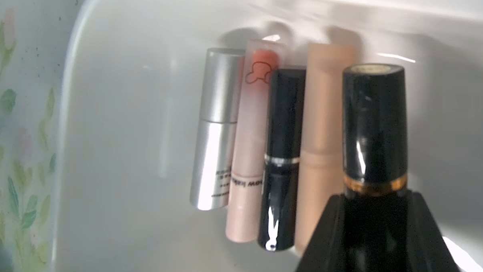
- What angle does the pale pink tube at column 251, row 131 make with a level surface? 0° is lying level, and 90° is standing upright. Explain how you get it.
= Ends: upper column 261, row 38; lower column 239, row 243
Axis, lower to upper (right, down, forward): x=0.05, y=-0.94, z=-0.35
Up: x=-0.75, y=0.19, z=-0.64
Result: 0 deg
